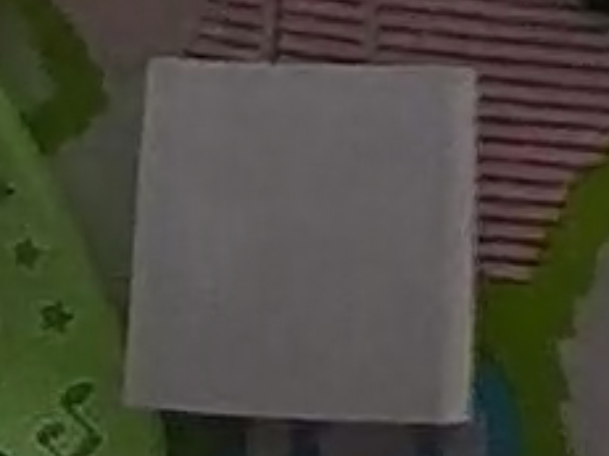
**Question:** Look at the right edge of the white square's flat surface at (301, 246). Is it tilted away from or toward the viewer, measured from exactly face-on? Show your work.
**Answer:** Normal (right, down, forward): (-0.15, -0.06, -0.99)
Result: toward

